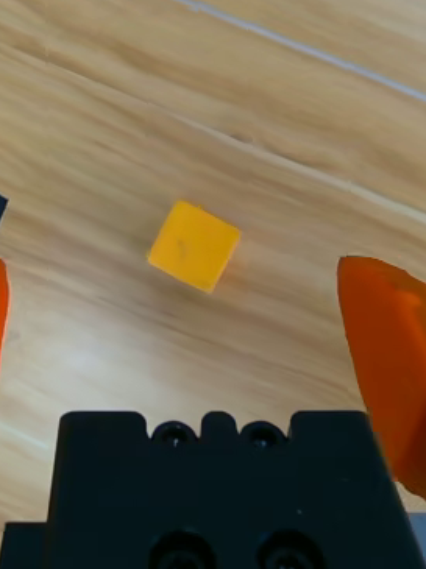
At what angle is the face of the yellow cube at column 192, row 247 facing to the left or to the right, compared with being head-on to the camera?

2° to the right

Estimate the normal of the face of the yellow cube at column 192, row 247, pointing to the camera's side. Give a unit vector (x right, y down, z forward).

[0.08, 0.02, -1.00]

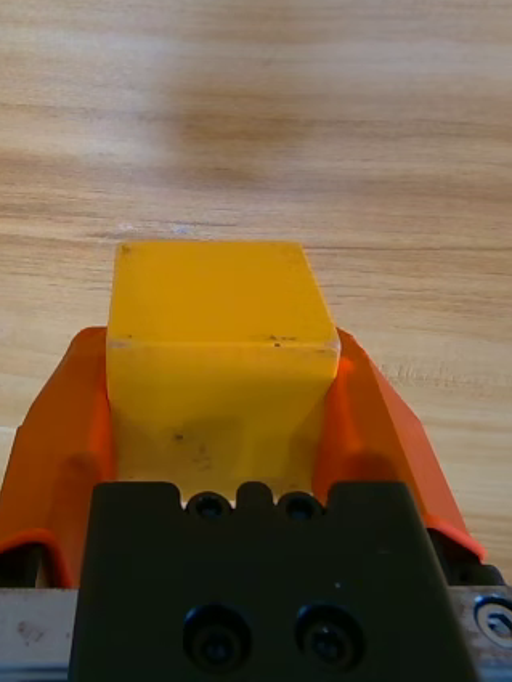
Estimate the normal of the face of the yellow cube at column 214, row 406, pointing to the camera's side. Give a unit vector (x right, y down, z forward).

[0.12, 0.58, -0.80]

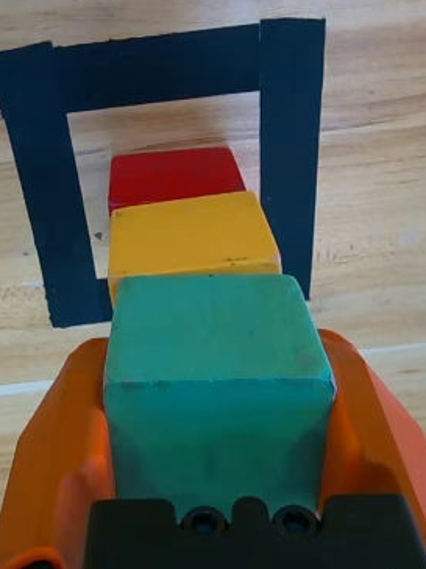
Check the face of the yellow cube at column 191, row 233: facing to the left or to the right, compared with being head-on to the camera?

to the left

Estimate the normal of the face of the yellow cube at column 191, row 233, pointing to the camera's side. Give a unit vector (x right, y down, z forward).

[-0.09, -0.82, -0.57]

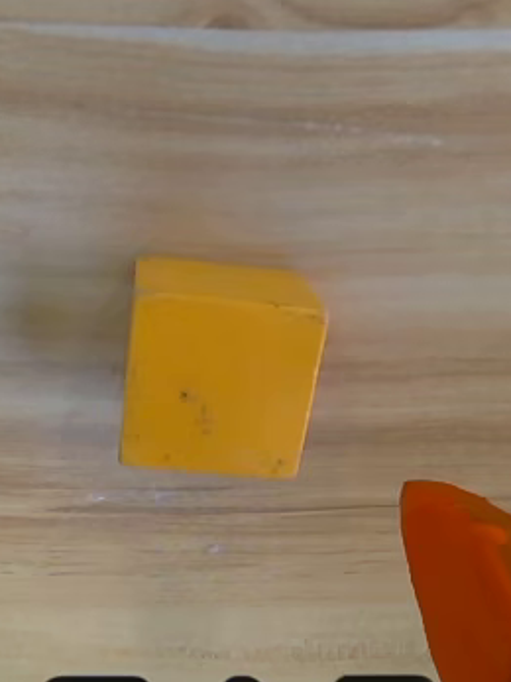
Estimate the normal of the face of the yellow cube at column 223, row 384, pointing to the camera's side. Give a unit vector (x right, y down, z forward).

[0.13, 0.25, -0.96]

